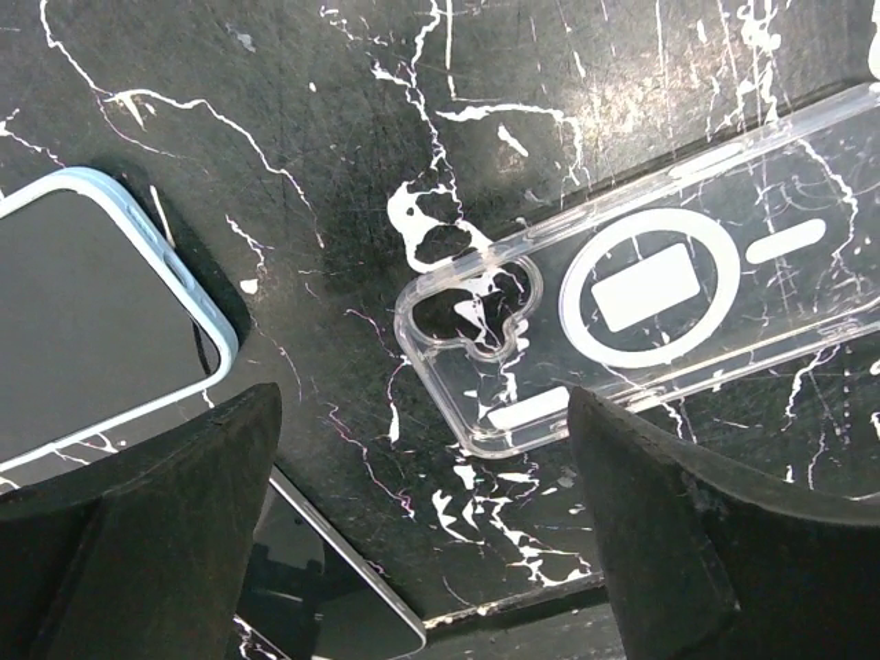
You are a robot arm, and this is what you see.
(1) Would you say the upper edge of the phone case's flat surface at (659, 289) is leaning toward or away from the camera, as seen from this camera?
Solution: Toward
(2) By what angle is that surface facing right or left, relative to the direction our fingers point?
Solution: 0 degrees
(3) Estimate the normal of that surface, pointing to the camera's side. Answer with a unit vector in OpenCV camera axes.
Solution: x=0.01, y=0.53, z=-0.85
